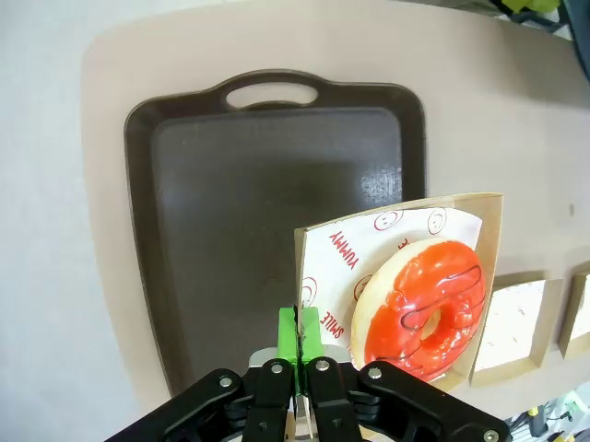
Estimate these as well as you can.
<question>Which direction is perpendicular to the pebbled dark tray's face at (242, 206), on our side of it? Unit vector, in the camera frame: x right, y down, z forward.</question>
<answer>[0.03, 0.18, -0.98]</answer>
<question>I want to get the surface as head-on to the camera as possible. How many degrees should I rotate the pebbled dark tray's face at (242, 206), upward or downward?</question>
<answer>Turn it 8 degrees upward</answer>
